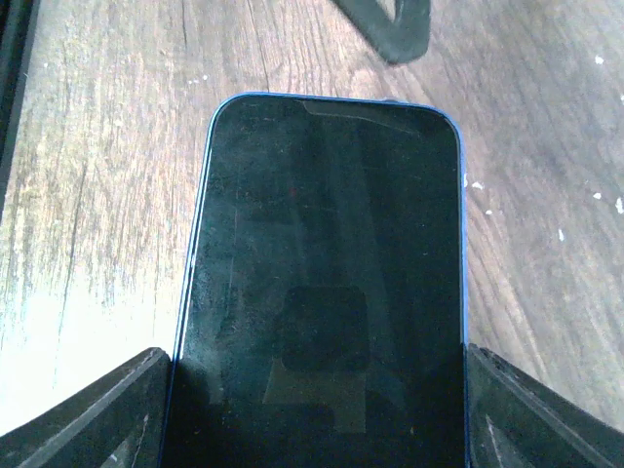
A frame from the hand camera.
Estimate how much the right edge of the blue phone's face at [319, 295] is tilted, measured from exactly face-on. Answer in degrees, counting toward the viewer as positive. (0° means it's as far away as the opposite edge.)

-4

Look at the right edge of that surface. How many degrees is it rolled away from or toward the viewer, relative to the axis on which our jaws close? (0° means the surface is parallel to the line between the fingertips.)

3° away

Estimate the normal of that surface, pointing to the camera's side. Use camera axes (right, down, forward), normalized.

[0.04, -0.25, -0.97]

